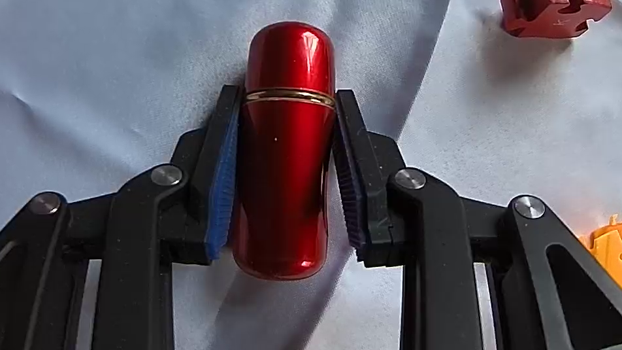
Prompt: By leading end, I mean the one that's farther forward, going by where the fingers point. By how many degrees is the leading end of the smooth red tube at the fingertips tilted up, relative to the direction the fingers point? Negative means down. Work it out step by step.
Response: Ends: upper (292, 21); lower (274, 280)
Axis, lower to upper (right, down, forward): [0.06, -1.00, -0.03]
Fingers: [-0.06, -0.65, 0.76]
Result: 52

